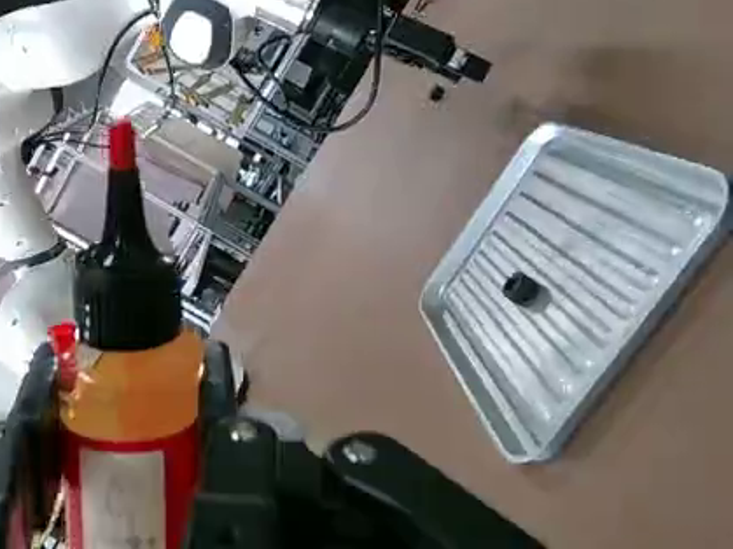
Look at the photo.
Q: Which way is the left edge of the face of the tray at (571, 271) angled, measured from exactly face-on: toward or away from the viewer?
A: Away.
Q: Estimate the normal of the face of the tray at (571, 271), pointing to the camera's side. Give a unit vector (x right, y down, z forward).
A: [-0.83, -0.47, -0.29]
